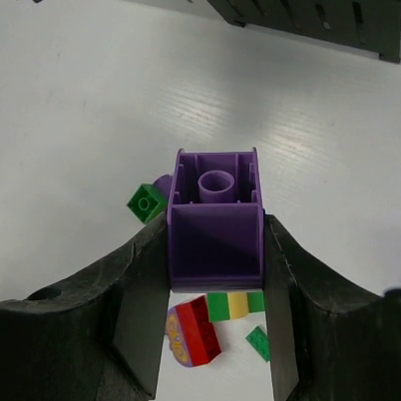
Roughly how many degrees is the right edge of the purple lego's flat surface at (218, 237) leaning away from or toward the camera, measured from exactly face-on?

1 degree toward the camera

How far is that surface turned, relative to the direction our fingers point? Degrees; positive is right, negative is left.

2

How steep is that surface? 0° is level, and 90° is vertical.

25 degrees

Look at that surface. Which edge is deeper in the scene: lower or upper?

The lower edge

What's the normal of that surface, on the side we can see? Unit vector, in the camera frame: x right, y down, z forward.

[-0.06, 0.18, -0.98]

